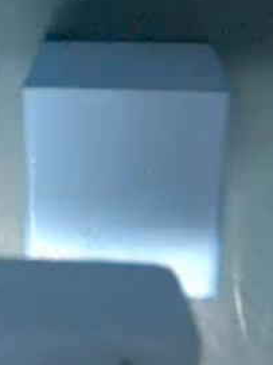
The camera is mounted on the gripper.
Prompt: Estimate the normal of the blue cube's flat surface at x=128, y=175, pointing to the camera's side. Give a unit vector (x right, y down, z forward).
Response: (0.01, 0.31, -0.95)

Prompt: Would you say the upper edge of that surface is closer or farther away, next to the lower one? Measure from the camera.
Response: Closer

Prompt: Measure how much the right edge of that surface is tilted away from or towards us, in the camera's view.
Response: 0°

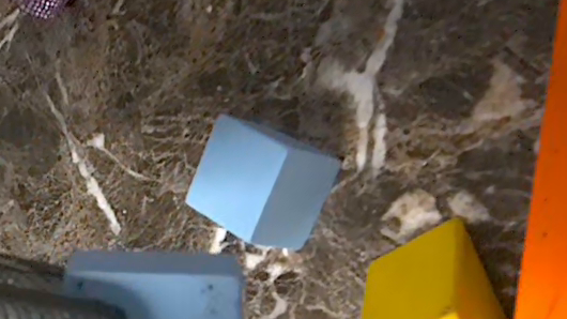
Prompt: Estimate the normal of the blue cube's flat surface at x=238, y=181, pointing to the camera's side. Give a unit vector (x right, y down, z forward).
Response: (-0.52, -0.15, -0.84)

